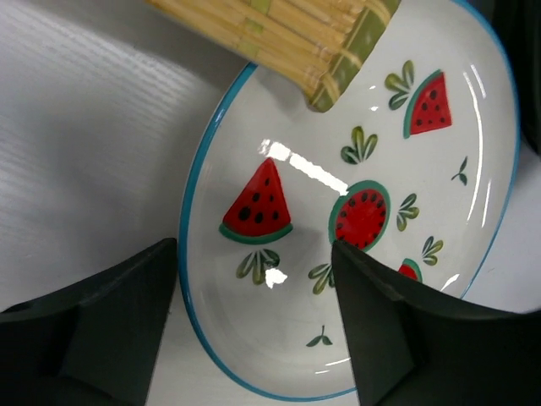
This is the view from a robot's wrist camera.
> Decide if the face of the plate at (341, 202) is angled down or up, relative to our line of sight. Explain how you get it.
Normal (right, down, forward): (0.44, 0.30, -0.85)
Result: Down
